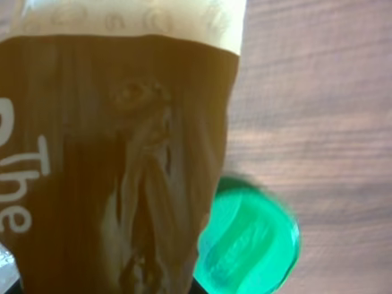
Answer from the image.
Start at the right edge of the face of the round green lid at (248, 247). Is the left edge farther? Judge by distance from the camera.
no

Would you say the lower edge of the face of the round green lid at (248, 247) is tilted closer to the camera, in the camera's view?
no

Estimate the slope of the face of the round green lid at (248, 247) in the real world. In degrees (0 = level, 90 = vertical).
1 degree

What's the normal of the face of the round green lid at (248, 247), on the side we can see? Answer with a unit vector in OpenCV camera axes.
(0.29, 0.22, -0.93)

